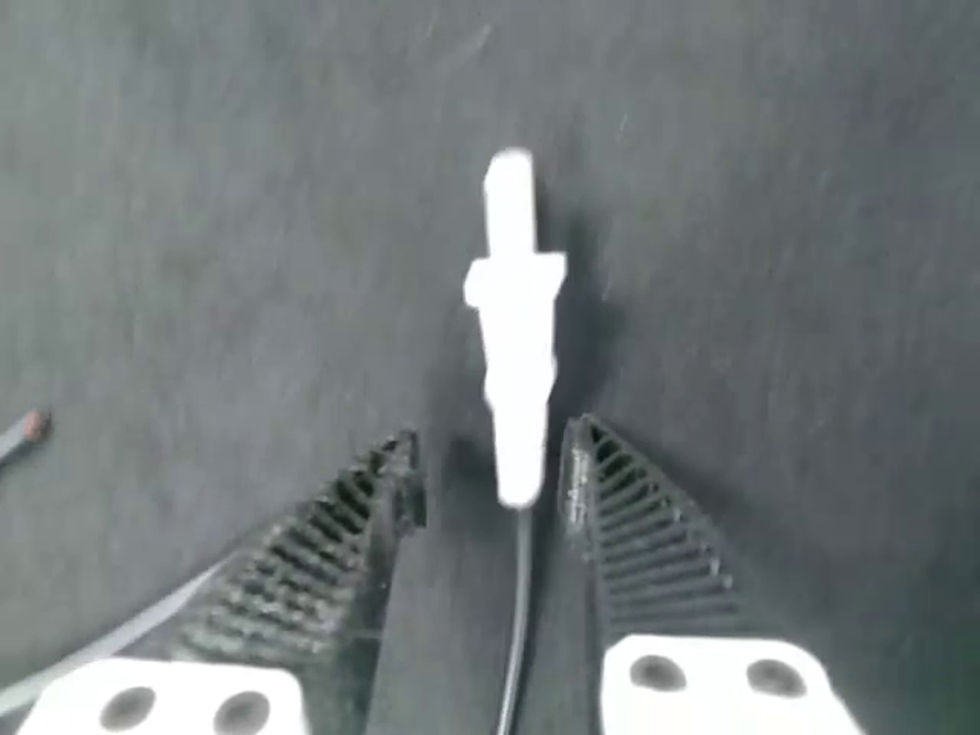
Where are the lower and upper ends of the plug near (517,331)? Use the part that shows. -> (526,510) and (507,149)
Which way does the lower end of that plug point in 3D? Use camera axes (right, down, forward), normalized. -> [0.05, 1.00, 0.07]
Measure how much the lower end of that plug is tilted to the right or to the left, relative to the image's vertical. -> Right by 3 deg.
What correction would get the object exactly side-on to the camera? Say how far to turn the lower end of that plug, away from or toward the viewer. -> Turn it toward the viewer by 1 deg.
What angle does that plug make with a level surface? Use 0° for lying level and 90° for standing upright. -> 3 deg.
